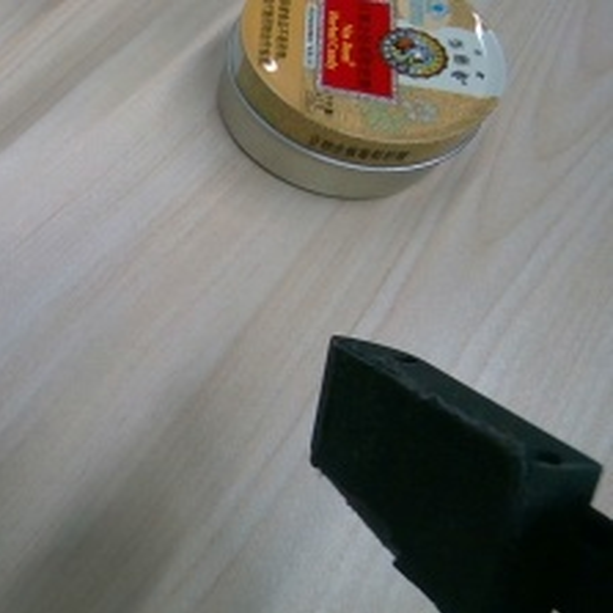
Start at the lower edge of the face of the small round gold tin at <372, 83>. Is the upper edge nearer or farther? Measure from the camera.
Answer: farther
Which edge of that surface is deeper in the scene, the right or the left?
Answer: right
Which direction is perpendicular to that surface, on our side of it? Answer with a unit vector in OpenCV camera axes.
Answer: (0.40, -0.43, -0.81)
